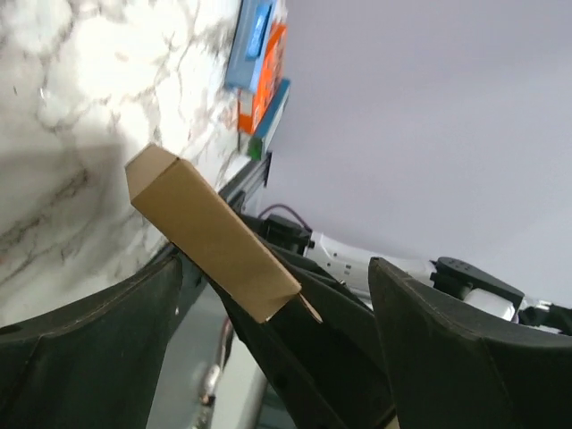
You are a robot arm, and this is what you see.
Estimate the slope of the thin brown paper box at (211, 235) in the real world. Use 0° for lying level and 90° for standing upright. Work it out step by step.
Ends: right (285, 307); left (133, 158)
Axis, left to right (right, down, forward): (0.58, 0.68, 0.44)
Up: (0.97, 0.24, -0.08)
Result: 44 deg.
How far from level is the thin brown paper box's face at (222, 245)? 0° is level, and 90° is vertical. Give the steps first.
Normal (right, down, forward): (0.33, 0.30, -0.90)
Up: (0.97, 0.24, -0.08)
Result: 62 deg.
